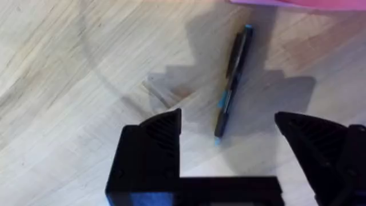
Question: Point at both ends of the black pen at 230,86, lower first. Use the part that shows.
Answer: 215,143 and 247,24

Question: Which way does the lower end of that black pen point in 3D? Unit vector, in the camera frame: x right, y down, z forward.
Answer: (-0.15, 0.90, 0.40)

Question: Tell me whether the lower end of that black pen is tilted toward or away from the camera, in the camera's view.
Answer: Away.

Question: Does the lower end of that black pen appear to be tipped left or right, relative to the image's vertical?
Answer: Left.

